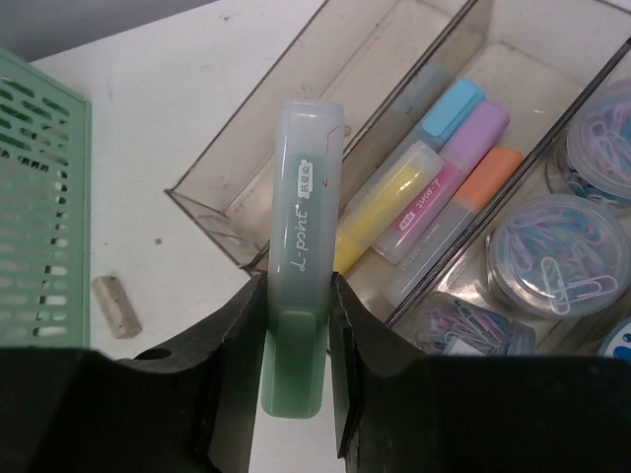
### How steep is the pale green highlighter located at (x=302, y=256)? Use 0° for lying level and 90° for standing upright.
12 degrees

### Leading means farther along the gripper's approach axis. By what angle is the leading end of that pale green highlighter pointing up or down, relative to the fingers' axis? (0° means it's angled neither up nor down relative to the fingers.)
up by 43 degrees

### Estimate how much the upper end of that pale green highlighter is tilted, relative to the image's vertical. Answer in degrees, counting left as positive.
-5

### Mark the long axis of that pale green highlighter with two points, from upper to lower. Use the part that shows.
(x=314, y=100) and (x=289, y=418)

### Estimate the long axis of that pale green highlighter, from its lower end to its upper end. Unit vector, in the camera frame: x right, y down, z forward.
[0.08, -0.99, -0.06]

